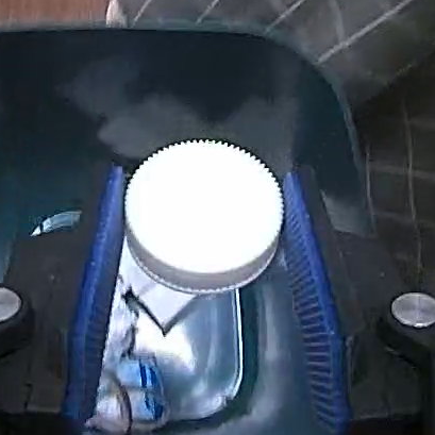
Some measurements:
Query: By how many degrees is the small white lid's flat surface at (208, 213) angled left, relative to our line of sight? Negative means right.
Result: -1
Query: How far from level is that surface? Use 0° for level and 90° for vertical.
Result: 11°
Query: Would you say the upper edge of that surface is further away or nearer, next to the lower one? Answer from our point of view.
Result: further away
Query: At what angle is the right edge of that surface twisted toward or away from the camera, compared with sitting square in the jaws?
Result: toward by 1°
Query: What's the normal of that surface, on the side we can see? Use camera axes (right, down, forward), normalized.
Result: x=0.02, y=-0.41, z=-0.91
